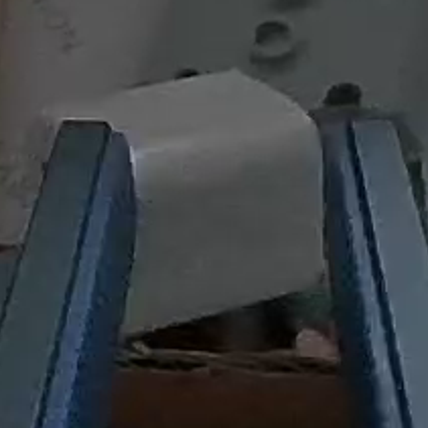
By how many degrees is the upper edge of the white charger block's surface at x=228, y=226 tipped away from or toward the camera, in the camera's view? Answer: 2 degrees away from the camera
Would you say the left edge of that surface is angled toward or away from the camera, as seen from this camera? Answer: Toward the camera
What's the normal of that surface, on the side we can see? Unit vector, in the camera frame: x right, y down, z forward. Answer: [0.22, -0.05, -0.97]
